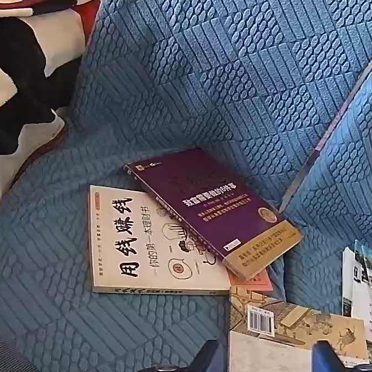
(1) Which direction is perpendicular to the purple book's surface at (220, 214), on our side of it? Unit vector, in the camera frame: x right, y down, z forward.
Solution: (0.35, -0.76, -0.55)
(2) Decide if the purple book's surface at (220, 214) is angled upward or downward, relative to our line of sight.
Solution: Upward.
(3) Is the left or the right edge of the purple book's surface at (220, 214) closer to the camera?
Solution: The left edge.
